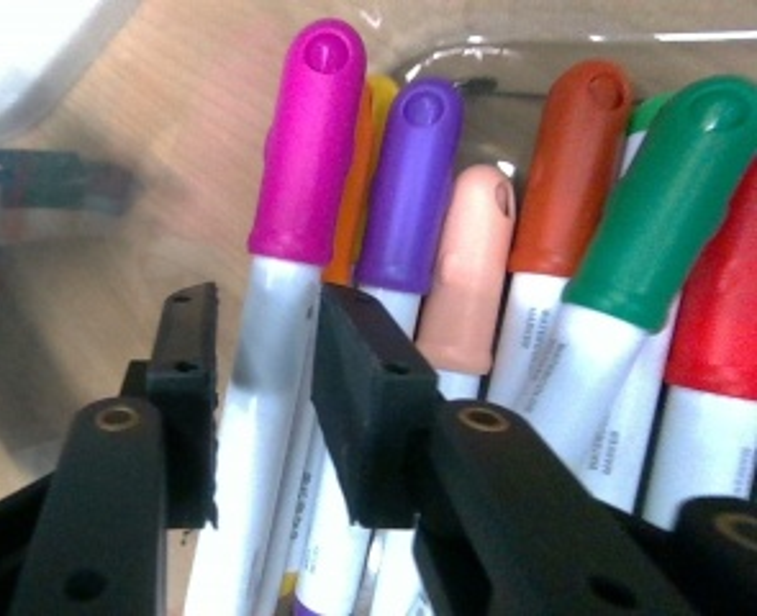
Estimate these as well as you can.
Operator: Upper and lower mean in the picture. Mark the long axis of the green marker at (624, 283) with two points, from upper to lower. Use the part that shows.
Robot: (732, 77) and (538, 454)
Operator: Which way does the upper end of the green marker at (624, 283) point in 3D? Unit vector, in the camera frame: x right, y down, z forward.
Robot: x=0.40, y=-0.92, z=-0.02
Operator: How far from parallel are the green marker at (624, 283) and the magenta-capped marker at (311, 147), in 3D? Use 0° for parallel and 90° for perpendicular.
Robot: 13°
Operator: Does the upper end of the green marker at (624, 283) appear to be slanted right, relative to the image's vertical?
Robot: yes
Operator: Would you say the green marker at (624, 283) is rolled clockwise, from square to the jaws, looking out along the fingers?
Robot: yes
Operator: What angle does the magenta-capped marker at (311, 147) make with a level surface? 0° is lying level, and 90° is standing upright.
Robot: 2°
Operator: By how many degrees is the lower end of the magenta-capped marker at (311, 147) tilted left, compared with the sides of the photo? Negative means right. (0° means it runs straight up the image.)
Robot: 9
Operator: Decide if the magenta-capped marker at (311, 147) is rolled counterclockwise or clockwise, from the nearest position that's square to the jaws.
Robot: clockwise
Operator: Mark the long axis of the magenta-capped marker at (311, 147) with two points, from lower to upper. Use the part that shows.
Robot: (292, 260) and (332, 20)
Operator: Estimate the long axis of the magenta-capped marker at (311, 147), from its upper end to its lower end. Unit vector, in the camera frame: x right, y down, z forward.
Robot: x=-0.18, y=0.98, z=0.06
